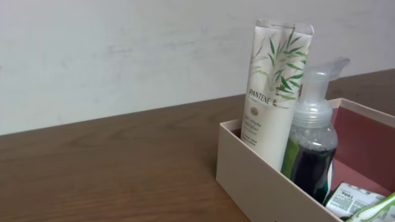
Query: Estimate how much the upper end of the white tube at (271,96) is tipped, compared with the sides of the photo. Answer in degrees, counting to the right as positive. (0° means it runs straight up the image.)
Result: 9
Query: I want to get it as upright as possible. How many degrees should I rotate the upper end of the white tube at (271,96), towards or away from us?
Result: turn it 6° towards us
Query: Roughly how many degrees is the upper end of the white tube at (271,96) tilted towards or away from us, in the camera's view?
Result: 15° towards us
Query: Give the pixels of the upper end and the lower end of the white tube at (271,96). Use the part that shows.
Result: (283,18) and (261,167)
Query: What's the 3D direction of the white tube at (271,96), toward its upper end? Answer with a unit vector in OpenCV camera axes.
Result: (0.02, -0.95, -0.31)
